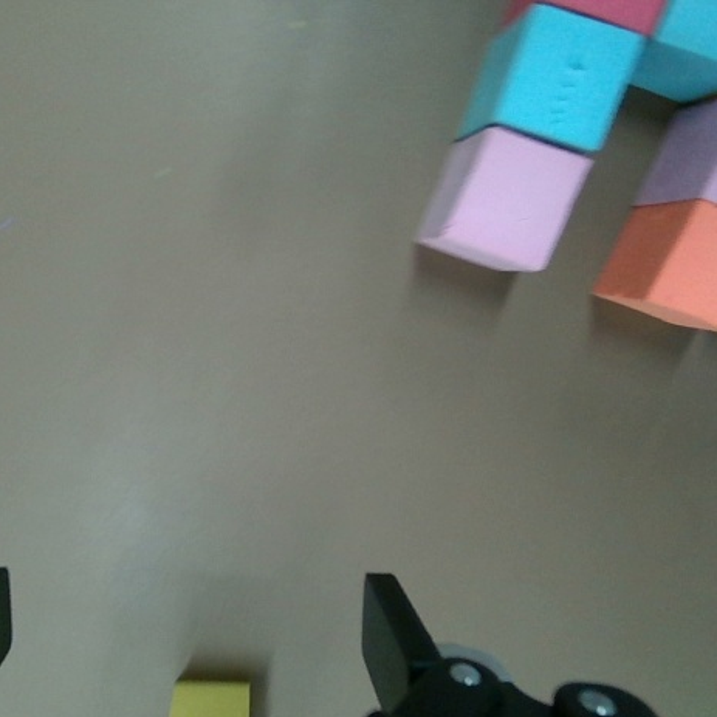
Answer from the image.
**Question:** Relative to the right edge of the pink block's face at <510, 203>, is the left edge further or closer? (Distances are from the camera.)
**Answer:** Closer

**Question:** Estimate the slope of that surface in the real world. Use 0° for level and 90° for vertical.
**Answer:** 2 degrees

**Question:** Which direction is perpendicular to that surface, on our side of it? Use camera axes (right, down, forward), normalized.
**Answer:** [0.19, 0.16, -0.97]

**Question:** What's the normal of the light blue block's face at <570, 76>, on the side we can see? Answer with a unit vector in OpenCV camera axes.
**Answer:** [0.17, 0.17, -0.97]

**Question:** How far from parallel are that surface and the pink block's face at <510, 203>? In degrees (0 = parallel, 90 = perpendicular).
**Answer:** 1 degree

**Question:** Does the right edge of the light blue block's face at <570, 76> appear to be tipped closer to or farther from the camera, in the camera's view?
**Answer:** Farther from the camera

